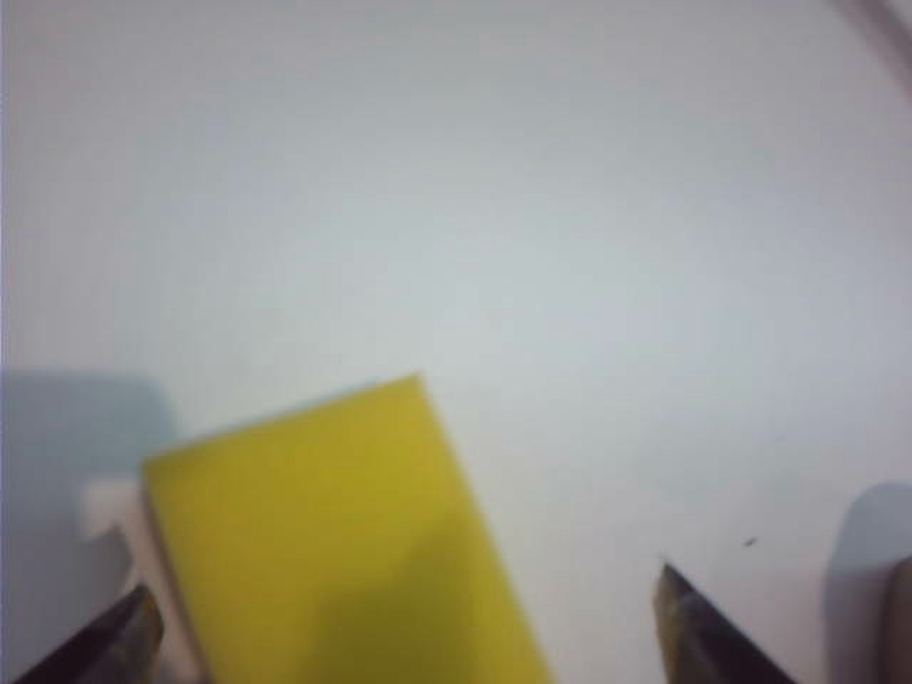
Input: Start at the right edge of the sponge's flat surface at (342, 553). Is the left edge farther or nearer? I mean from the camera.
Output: nearer
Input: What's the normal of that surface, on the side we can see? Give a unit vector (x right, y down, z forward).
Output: x=0.32, y=-0.34, z=-0.88
